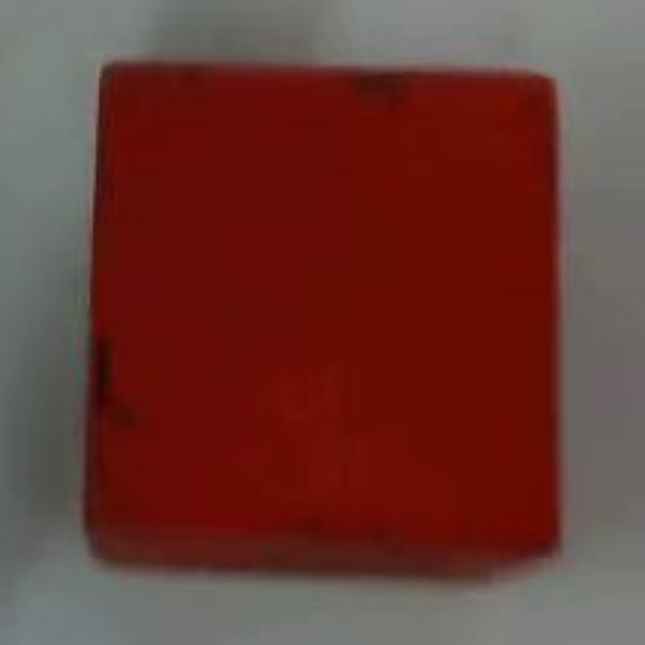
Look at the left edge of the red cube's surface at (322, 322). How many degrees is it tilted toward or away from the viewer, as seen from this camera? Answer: 6° toward the viewer.
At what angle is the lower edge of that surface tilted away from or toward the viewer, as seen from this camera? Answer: 16° toward the viewer.
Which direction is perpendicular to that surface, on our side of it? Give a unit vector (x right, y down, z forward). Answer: (0.10, -0.28, -0.95)
